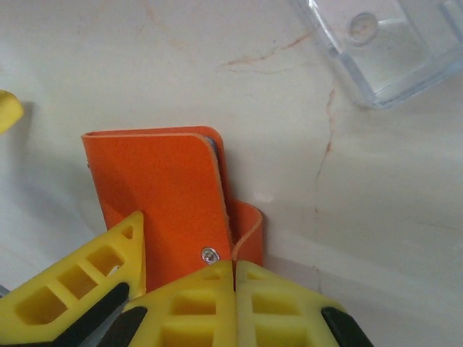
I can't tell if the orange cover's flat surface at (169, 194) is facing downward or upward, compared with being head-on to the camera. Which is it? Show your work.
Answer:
Normal (right, down, forward): [-0.45, 0.34, -0.82]
Result: downward
